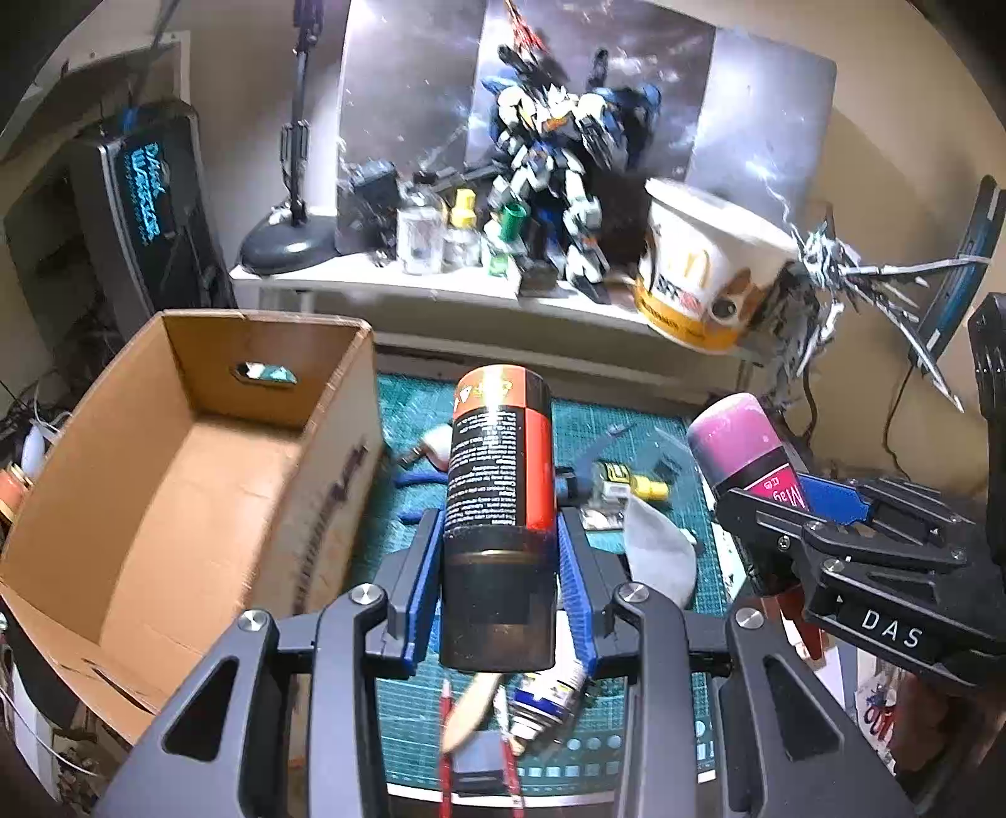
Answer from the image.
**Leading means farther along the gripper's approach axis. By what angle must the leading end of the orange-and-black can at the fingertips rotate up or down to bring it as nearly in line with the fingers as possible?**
Turn it 49° down

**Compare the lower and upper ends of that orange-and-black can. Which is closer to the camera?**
Lower

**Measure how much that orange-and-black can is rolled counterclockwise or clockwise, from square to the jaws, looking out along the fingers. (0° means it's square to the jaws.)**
0°

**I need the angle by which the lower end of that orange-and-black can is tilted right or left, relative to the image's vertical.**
0°

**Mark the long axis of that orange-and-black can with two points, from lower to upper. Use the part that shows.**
(498, 672) and (499, 365)

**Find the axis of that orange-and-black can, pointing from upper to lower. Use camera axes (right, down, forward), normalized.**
x=0.00, y=0.88, z=-0.47

